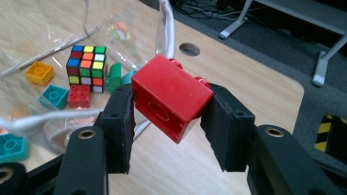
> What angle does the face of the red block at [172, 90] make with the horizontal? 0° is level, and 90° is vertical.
15 degrees.
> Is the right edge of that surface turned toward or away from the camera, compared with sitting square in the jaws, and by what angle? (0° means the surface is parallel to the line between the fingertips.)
Toward by 1 degree.
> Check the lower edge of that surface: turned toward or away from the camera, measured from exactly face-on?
Toward.
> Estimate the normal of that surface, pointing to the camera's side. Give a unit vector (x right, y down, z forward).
x=0.08, y=-0.43, z=-0.90
